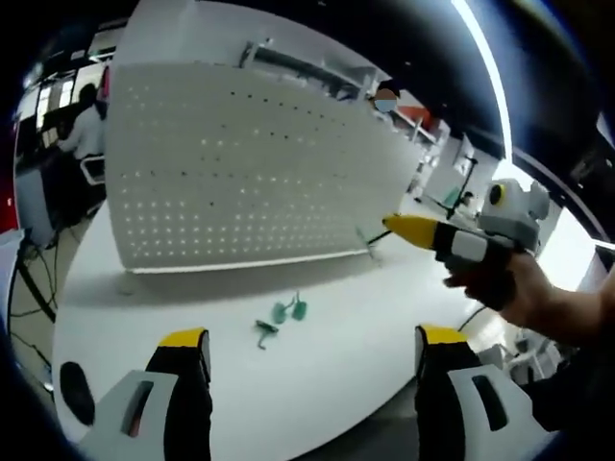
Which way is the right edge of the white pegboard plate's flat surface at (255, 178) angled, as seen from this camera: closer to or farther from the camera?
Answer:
Farther from the camera.
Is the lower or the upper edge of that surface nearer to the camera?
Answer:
The upper edge.
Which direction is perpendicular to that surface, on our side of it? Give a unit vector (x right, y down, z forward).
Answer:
(0.46, 0.57, -0.68)
